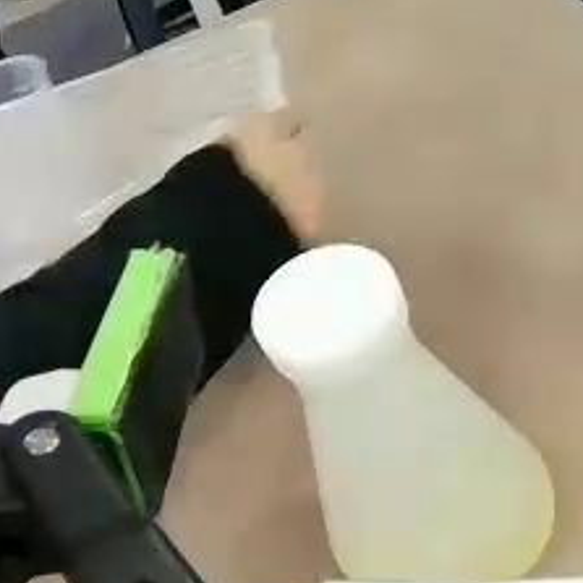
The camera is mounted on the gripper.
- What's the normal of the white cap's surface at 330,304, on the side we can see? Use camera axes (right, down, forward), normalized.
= [-0.34, -0.65, -0.68]
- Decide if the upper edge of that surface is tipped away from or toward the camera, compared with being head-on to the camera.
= away
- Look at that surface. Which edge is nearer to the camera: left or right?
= right
